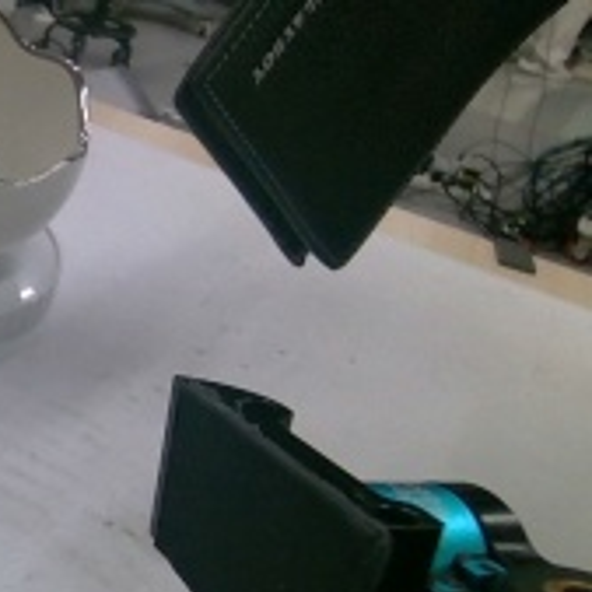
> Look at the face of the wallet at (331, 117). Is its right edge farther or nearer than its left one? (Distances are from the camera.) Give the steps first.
Normal (right, down, forward): [0.54, 0.23, -0.81]
Result: farther
